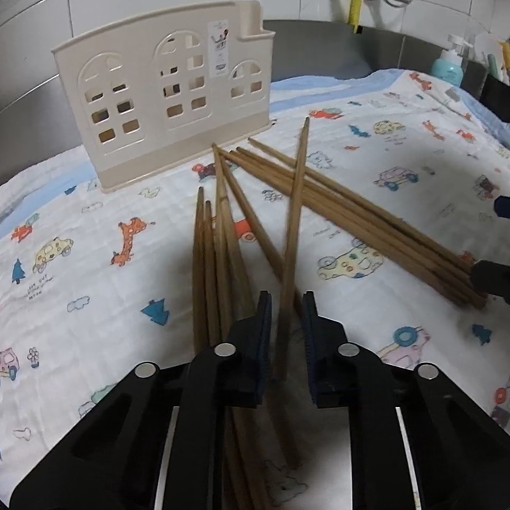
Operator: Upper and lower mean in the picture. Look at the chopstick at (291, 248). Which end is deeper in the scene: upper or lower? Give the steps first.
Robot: Ends: lower (277, 379); upper (304, 116)
Axis, upper to lower (right, down, forward): (-0.17, 0.83, -0.53)
Result: upper
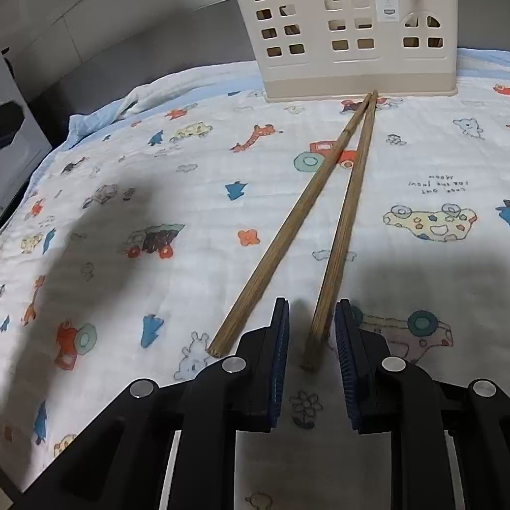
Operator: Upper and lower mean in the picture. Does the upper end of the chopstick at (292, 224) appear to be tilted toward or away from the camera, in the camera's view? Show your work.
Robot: Ends: upper (372, 92); lower (214, 357)
Axis, lower to upper (right, down, forward): (0.49, -0.78, 0.38)
Result: away
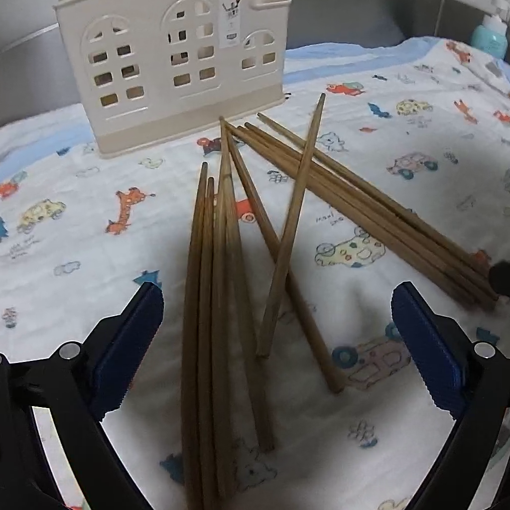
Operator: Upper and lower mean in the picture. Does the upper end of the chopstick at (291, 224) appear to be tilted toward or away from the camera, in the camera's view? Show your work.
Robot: Ends: upper (321, 93); lower (259, 355)
Axis, lower to upper (right, down, forward): (0.25, -0.83, 0.49)
Result: away
